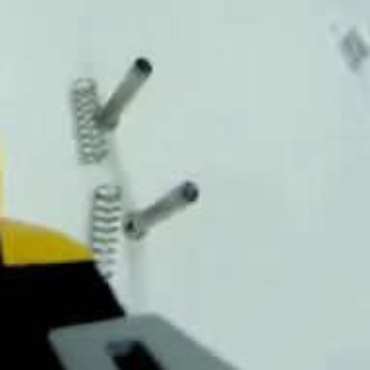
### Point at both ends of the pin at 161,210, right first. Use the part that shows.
197,186 and 124,231

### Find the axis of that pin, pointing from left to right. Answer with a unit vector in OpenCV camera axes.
x=0.53, y=-0.35, z=-0.77

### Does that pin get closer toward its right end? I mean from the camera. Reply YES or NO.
YES

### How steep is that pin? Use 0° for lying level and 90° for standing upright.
89°.

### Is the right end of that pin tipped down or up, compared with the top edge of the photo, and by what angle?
31° up.

